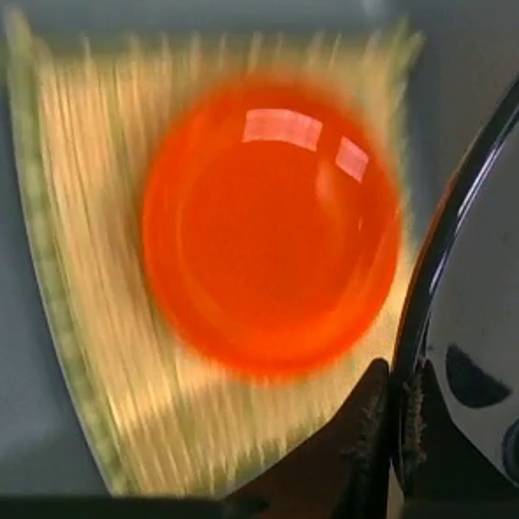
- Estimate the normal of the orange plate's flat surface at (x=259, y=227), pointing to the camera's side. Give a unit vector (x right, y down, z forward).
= x=0.48, y=0.06, z=-0.87
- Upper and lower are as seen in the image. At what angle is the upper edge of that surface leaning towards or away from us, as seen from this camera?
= 1 degree towards us
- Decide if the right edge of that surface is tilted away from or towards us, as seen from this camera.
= Away from us
